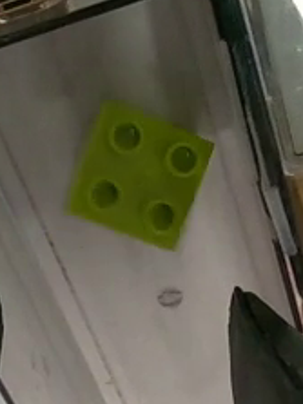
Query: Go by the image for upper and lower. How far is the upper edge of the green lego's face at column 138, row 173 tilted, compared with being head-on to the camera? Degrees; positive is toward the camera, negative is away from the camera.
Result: 3
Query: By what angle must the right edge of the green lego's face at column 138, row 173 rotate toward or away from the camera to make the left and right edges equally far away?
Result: 0 degrees
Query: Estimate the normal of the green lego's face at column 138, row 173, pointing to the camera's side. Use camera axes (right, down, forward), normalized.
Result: (0.03, 0.09, -1.00)
